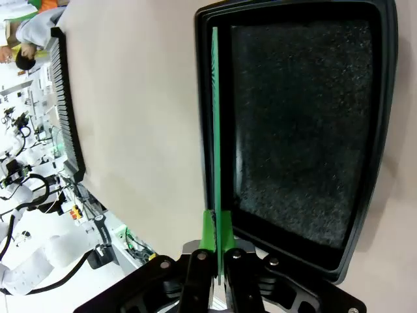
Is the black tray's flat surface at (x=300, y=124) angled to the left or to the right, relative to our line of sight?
left
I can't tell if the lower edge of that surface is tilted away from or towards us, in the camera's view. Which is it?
away
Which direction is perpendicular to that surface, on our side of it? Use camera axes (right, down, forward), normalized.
[-0.73, 0.27, -0.63]
